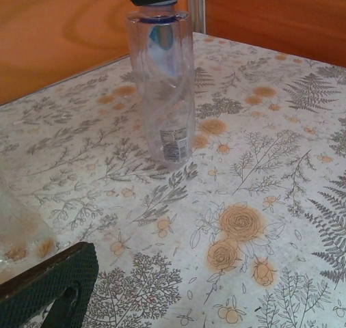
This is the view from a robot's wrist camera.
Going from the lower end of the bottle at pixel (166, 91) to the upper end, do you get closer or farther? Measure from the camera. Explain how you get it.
Ends: upper (159, 0); lower (173, 169)
Axis, lower to upper (right, down, forward): (-0.07, -0.80, -0.59)
Result: Closer.

